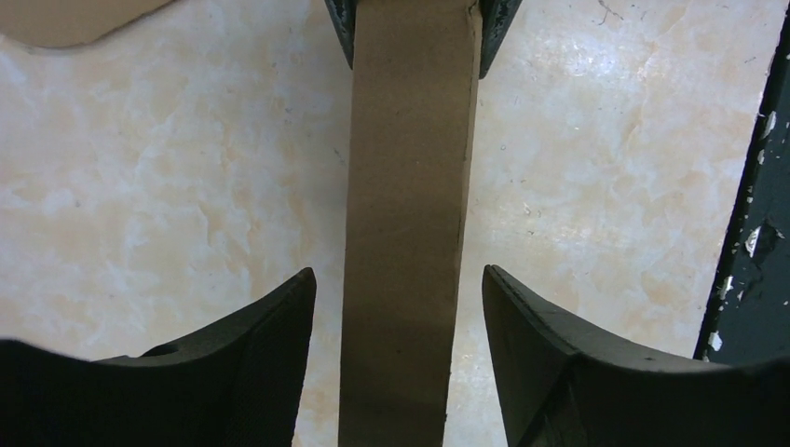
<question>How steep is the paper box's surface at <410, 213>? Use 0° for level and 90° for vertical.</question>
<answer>11°.</answer>
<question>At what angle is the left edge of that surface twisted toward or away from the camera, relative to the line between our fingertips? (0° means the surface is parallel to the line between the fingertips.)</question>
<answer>Away by 14°.</answer>
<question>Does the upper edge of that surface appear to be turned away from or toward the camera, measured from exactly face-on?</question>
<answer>Toward.</answer>
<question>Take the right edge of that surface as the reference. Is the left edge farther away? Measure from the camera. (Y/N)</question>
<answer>Y</answer>
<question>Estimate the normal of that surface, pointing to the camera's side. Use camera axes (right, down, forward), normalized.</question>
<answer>[-0.26, 0.20, -0.94]</answer>
